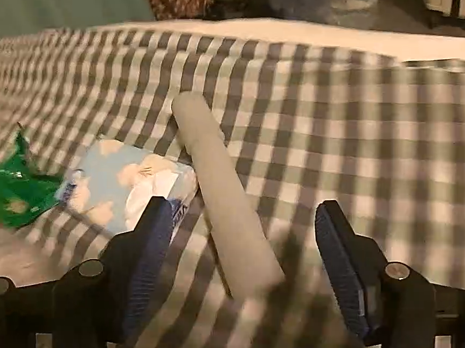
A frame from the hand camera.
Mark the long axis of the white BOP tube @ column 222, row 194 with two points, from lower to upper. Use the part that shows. column 259, row 294 and column 187, row 91
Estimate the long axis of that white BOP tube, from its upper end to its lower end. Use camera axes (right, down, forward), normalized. x=0.30, y=0.78, z=-0.54
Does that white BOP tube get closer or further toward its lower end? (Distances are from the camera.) Closer
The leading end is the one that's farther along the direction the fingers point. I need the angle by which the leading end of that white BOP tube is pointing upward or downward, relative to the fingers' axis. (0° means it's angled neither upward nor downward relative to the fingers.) 32° up
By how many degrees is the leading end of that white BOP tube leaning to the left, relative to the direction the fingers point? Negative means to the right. 22
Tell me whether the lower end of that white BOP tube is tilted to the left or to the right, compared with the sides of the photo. Right
